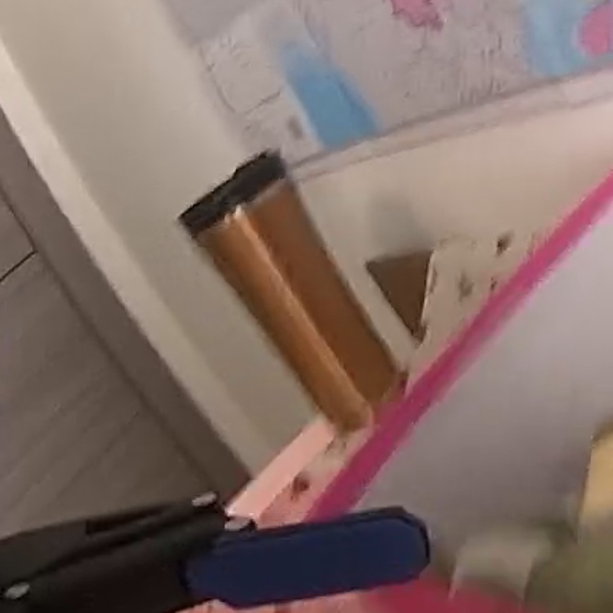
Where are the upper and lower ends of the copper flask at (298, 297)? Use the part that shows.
(221, 178) and (379, 415)

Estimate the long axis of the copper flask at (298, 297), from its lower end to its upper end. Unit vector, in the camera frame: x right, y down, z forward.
[-0.55, -0.79, -0.27]

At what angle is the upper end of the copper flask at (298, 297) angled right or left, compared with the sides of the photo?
34 degrees left

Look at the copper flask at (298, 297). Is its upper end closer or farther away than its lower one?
closer

